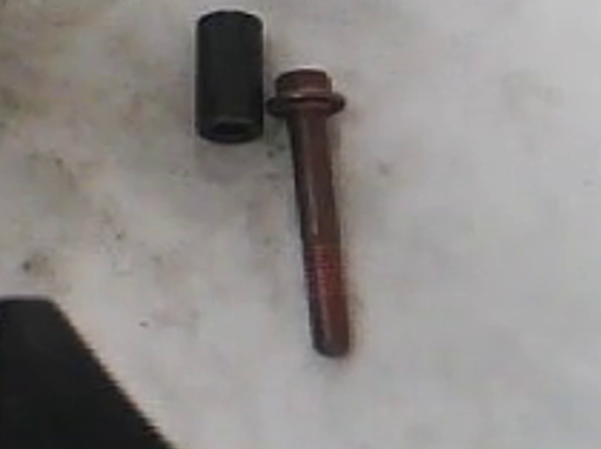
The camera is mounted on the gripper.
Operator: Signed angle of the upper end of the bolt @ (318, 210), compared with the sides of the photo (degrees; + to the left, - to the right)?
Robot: 6
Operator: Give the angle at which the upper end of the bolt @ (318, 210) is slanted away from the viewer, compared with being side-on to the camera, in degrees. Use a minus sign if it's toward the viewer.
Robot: 14
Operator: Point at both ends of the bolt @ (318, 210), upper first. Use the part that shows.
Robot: (302, 69) and (335, 356)
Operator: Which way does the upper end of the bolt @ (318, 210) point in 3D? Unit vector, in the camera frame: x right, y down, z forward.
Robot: (-0.08, -0.97, 0.24)
